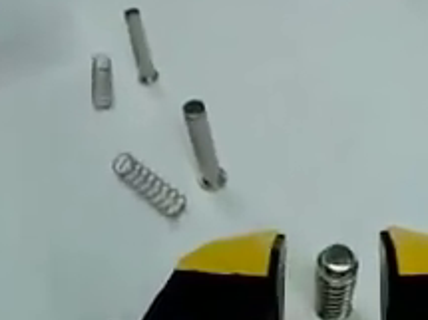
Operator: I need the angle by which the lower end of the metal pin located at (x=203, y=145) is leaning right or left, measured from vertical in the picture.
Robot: 15° right
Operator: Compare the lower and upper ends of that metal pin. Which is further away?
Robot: the lower end
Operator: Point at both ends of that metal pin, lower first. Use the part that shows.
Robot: (x=215, y=189) and (x=191, y=100)
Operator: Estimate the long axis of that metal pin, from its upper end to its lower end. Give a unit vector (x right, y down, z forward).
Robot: [0.16, 0.65, 0.74]
